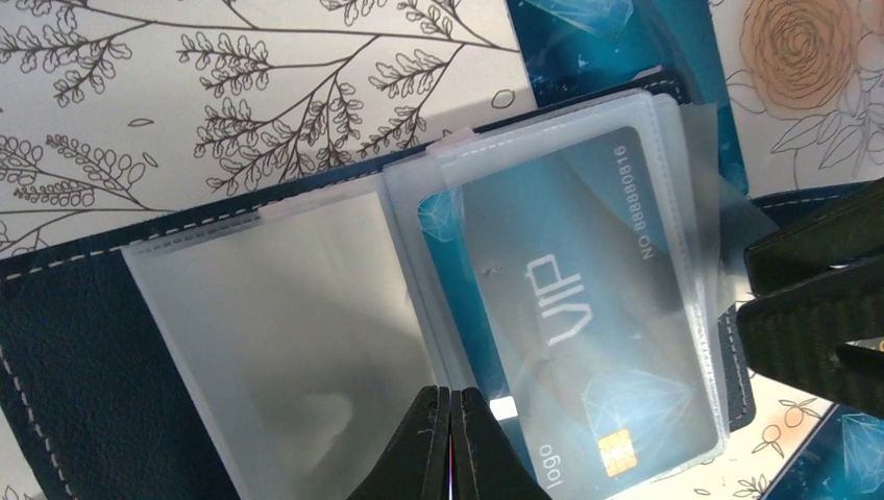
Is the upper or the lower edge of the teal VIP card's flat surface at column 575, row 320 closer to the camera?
Upper
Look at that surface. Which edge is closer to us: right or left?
Left
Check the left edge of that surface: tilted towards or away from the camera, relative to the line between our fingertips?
Towards
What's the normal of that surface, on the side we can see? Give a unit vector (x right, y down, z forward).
x=0.17, y=0.13, z=-0.98
